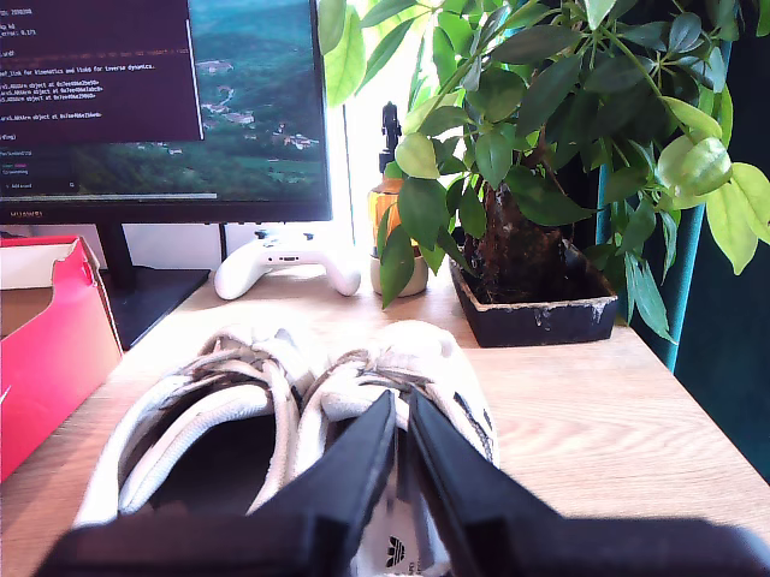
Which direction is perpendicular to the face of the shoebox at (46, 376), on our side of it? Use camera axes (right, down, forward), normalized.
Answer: [0.98, 0.08, -0.16]
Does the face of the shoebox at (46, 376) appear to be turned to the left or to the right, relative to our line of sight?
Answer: To the right.
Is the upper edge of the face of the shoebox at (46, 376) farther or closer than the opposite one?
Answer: Closer.
